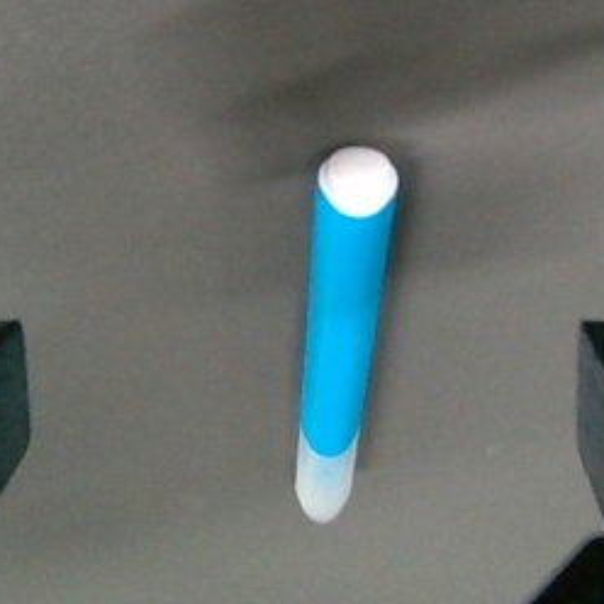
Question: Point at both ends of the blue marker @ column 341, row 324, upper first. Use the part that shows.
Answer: column 360, row 147 and column 320, row 522

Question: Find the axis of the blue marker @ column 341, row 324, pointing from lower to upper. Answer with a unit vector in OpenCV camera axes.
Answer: x=0.03, y=-0.58, z=-0.82

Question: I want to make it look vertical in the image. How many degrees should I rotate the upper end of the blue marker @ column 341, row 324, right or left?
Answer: turn it 6° left

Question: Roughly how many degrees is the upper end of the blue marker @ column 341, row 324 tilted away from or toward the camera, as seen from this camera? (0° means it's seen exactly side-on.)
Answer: 59° toward the camera

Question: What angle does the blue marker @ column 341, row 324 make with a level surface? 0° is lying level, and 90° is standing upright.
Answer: 0°

